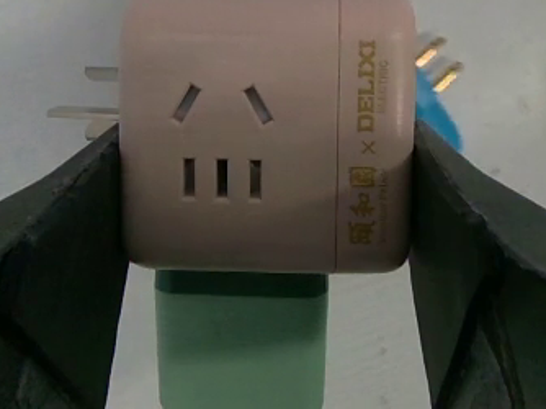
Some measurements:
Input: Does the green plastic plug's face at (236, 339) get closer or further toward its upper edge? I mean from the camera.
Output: Closer
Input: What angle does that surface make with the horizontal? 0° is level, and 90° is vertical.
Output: 14 deg
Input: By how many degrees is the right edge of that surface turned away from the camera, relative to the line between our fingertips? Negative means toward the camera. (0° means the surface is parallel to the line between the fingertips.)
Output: 0
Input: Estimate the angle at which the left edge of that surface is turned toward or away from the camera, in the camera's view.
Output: Away by 5 deg
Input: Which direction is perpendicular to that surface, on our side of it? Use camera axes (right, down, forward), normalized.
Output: [-0.03, 0.42, -0.91]
